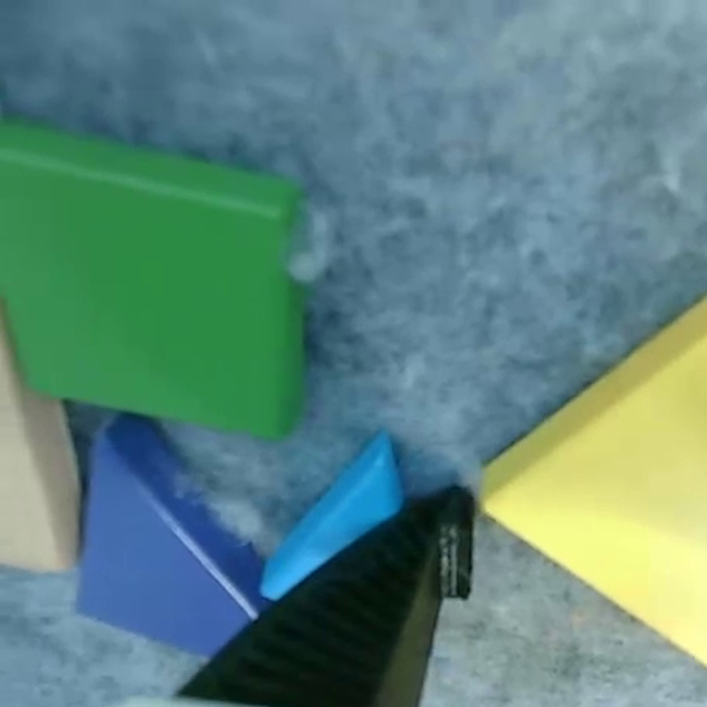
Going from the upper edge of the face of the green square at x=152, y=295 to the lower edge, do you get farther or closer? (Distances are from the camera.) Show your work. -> Normal (right, down, forward): [-0.28, 0.53, -0.80]
Result: farther
